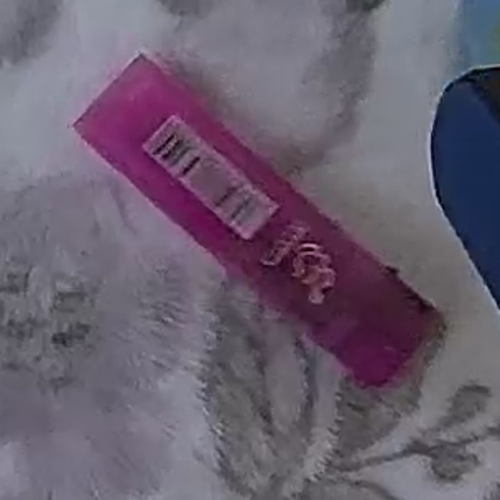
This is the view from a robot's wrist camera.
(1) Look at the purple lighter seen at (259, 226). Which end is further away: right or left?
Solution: the right end
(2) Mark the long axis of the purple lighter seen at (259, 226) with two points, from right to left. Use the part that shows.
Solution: (411, 360) and (107, 86)
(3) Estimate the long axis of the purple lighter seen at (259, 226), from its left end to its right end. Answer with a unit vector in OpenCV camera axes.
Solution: (0.71, 0.66, 0.23)
